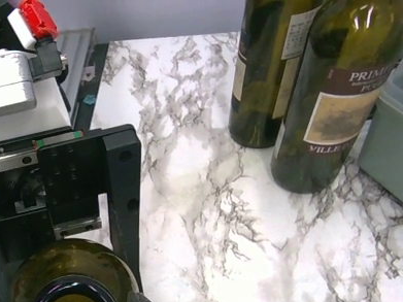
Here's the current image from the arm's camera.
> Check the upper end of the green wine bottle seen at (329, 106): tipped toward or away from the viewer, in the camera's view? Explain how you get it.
Ends: upper (367, 0); lower (299, 193)
Axis, lower to upper (right, down, forward): [0.01, -0.72, -0.69]
Result: Toward the viewer.
